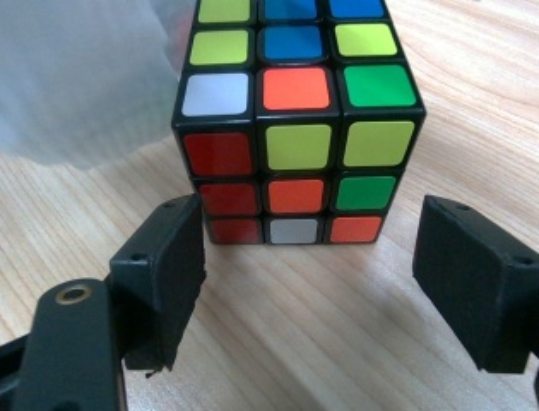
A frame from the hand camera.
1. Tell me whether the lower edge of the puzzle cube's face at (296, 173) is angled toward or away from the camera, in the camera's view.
Away from the camera
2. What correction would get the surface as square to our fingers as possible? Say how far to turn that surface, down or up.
Turn it 35° up
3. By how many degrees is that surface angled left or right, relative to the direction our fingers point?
0°
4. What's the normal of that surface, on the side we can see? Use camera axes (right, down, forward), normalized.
x=-0.01, y=0.79, z=-0.61
